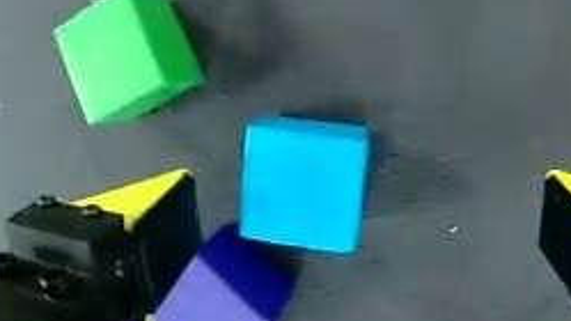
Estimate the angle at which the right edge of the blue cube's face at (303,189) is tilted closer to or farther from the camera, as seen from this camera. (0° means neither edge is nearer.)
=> closer by 9°
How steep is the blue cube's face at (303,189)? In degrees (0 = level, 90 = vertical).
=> 1°
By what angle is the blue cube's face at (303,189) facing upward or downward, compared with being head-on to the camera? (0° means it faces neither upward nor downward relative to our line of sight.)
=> down by 14°
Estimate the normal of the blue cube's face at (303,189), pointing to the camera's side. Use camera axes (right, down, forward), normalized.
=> [-0.19, 0.17, -0.97]
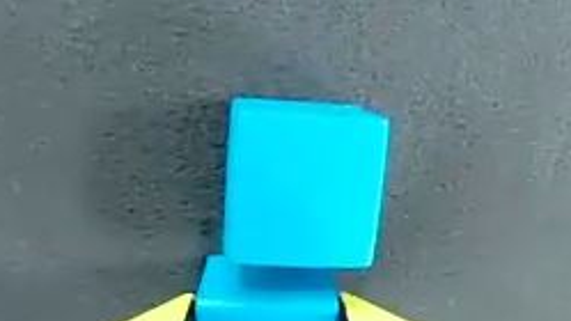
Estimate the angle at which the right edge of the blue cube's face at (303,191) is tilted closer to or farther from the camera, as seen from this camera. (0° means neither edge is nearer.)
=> farther by 6°
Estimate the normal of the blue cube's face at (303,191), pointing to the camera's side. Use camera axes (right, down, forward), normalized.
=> [0.06, 0.20, -0.98]
